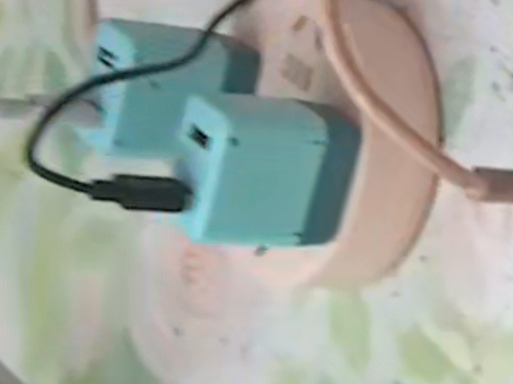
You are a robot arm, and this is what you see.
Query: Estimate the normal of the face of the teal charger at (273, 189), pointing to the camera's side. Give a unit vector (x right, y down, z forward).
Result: (0.43, 0.35, -0.83)
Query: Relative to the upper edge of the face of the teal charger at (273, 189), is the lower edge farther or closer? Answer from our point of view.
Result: Farther.
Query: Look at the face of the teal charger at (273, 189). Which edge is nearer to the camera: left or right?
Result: Left.
